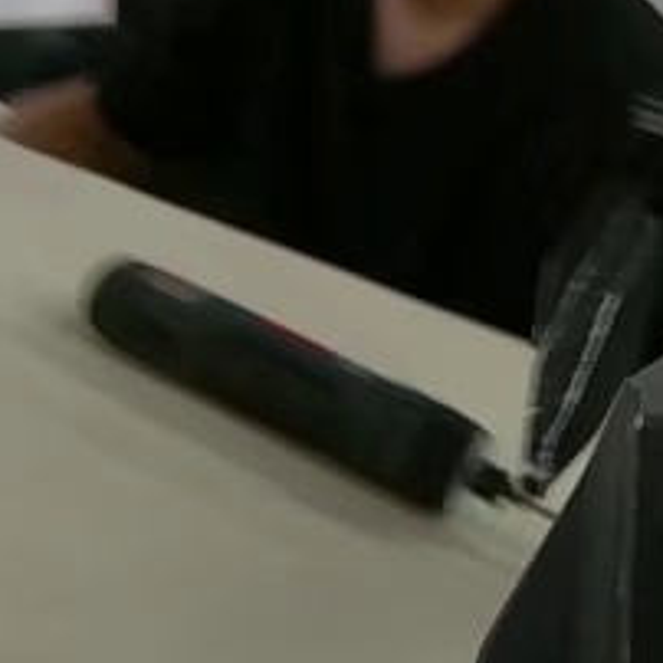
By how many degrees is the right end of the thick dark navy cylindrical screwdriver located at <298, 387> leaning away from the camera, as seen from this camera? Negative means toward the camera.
-19
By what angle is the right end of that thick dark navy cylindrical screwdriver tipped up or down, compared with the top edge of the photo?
26 degrees down
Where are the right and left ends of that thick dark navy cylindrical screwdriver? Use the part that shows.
<490, 482> and <94, 286>
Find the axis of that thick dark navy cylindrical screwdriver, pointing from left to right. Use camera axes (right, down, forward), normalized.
(0.85, 0.43, -0.31)
